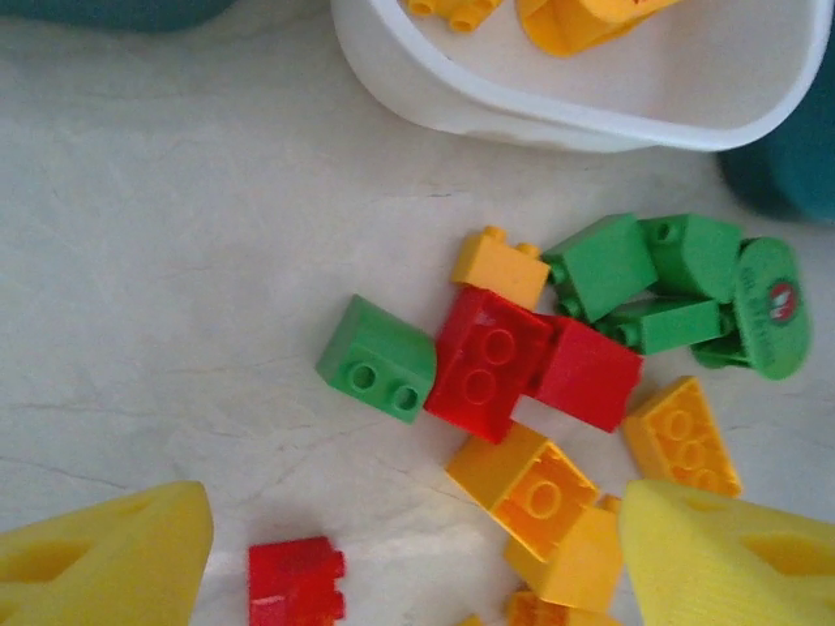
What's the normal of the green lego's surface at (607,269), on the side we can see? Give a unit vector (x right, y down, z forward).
[0.32, 0.05, -0.95]
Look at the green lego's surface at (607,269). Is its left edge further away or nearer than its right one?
Nearer
